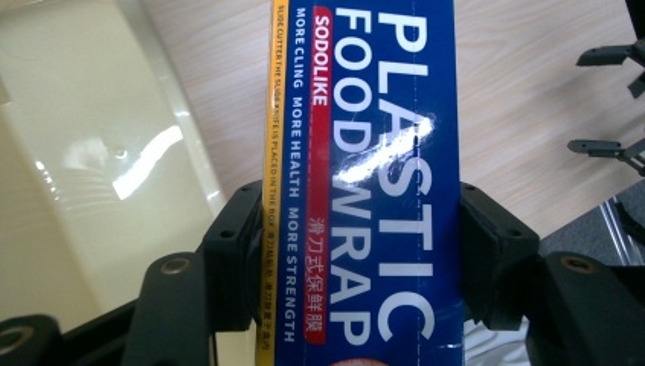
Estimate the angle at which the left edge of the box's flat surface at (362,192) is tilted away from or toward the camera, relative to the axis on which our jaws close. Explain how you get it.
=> Normal (right, down, forward): [0.09, -0.16, -0.98]
Line between the fingertips: [1.00, 0.01, 0.00]
Result: 5 degrees toward
